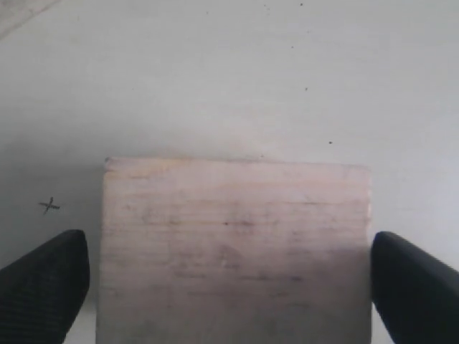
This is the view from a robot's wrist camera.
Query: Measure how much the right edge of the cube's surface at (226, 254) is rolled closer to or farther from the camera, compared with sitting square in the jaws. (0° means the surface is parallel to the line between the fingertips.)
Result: Farther from the camera by 2°.
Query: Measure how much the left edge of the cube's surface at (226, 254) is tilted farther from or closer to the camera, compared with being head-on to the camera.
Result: Closer to the camera by 3°.
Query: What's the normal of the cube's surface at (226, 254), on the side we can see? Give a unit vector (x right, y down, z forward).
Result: [0.06, -0.03, -1.00]
